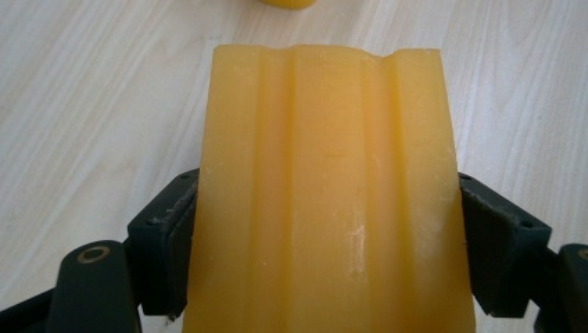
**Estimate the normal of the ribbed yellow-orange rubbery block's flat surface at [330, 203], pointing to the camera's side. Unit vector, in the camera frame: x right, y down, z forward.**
x=-0.01, y=-0.26, z=-0.97

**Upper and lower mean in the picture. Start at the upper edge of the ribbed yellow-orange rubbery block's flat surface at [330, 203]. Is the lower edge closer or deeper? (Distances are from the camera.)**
closer

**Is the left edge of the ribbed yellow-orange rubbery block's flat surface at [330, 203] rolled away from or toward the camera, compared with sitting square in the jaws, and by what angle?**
0°

